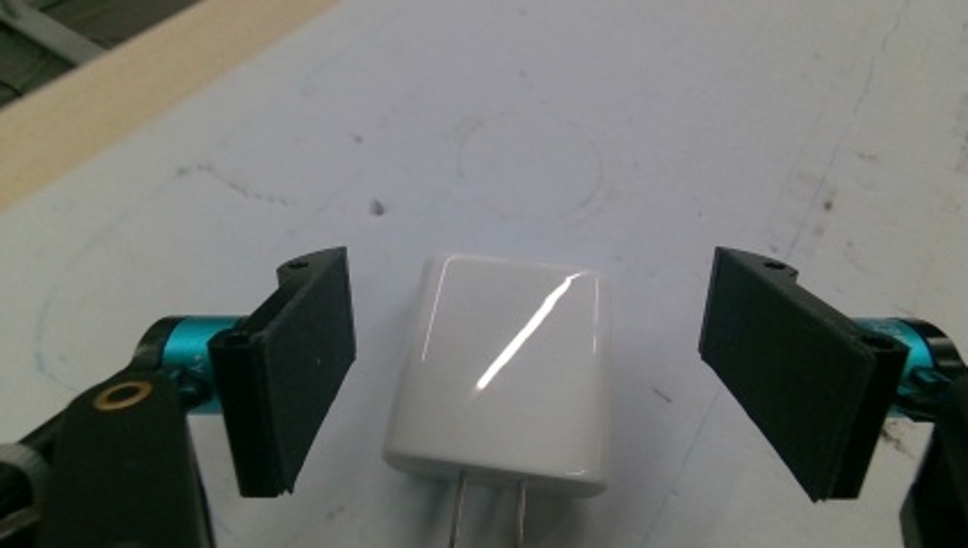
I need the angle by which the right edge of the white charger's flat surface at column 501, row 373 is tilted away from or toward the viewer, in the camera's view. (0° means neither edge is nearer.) Away from the viewer by 4 deg
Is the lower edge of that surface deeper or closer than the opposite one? Closer
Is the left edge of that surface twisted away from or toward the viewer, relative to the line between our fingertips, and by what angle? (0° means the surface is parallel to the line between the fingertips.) Toward the viewer by 2 deg
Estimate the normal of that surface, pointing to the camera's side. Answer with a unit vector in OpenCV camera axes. (0.04, -0.50, -0.87)
